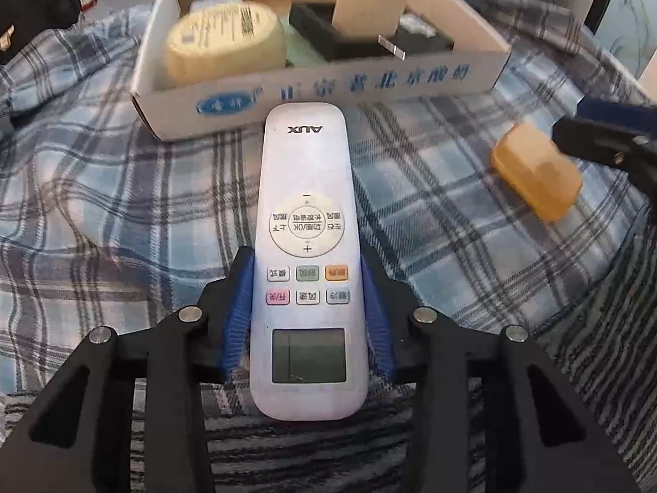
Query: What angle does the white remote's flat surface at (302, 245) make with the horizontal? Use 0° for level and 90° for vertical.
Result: 3 deg
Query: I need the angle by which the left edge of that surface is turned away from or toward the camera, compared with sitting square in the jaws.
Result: 4 deg away from the camera
